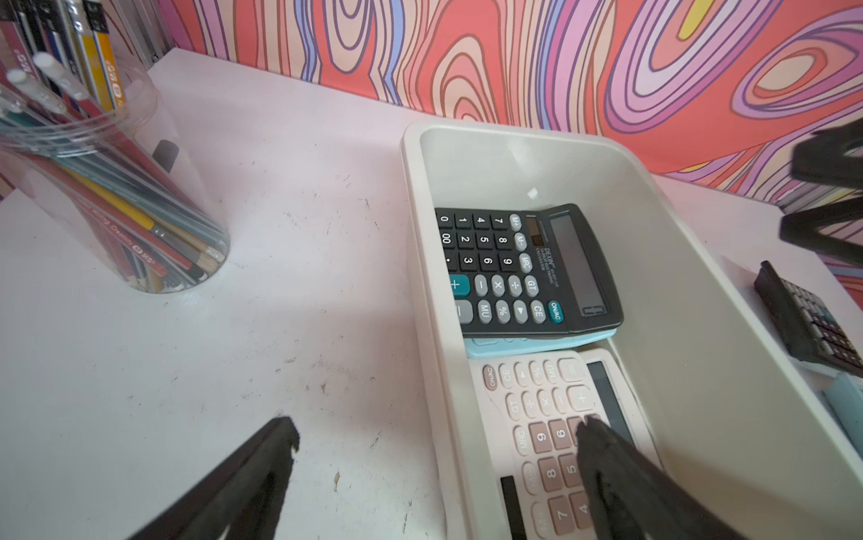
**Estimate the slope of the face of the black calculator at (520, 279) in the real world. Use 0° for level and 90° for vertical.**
5°

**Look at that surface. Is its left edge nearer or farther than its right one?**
Nearer

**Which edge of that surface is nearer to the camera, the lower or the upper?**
The lower edge

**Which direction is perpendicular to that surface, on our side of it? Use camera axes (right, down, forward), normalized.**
[0.15, -0.52, -0.84]

